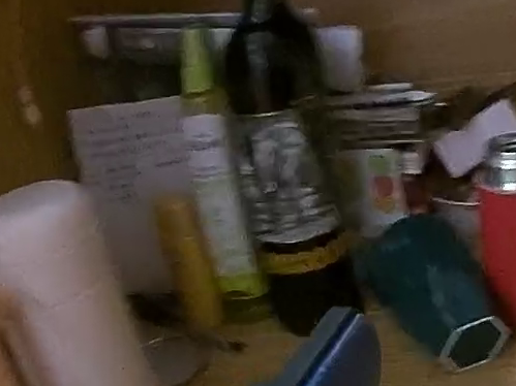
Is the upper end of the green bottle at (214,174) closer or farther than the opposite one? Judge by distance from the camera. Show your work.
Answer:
Ends: upper (193,26); lower (251,320)
Axis, lower to upper (right, down, forward): [-0.19, -0.94, -0.27]
Result: Closer
